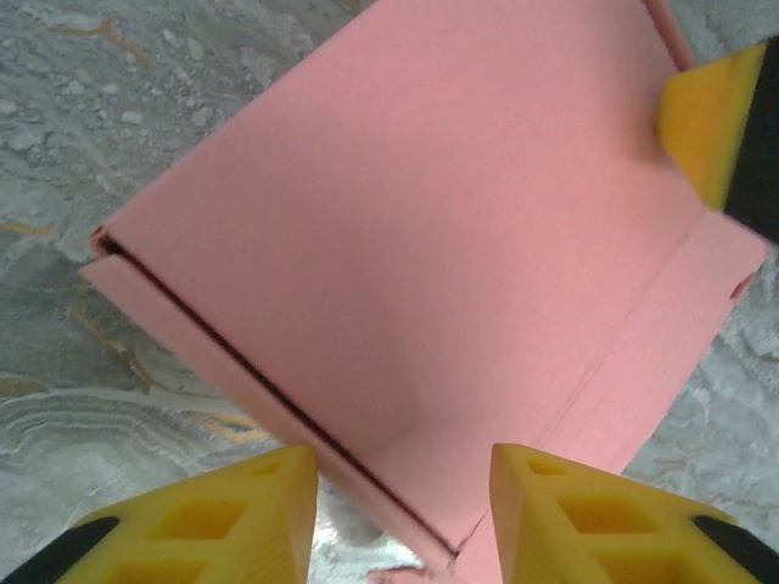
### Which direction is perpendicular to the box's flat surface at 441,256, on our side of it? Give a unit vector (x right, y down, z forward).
(0.39, 0.02, -0.92)

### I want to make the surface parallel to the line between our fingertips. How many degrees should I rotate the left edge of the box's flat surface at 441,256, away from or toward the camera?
turn it 25° away from the camera

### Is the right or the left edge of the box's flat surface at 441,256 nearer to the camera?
the left edge

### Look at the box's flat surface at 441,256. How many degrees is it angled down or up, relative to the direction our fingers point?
24° up

